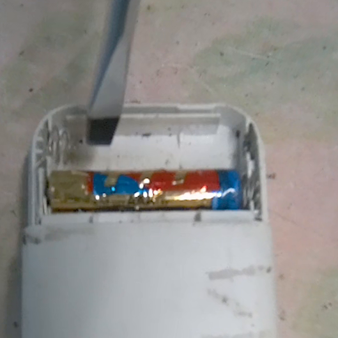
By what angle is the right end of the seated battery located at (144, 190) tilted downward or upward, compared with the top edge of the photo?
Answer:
0 deg
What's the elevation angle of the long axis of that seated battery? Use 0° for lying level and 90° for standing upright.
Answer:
7 deg
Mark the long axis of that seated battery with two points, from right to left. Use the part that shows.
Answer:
(241, 190) and (46, 191)
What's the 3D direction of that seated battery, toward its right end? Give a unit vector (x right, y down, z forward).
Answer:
(1.00, 0.00, 0.04)
